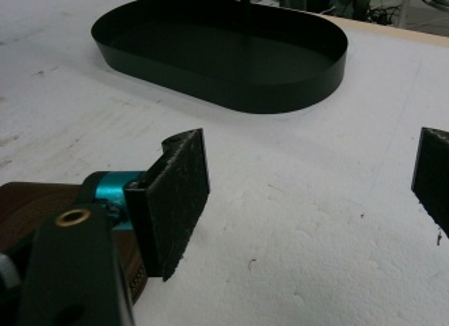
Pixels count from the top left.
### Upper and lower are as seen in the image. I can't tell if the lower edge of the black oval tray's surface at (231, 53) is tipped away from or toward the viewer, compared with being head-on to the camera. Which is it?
toward the viewer

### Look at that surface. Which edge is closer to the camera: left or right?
the right edge

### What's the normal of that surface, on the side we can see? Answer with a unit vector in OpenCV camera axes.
[-0.19, -0.66, -0.73]

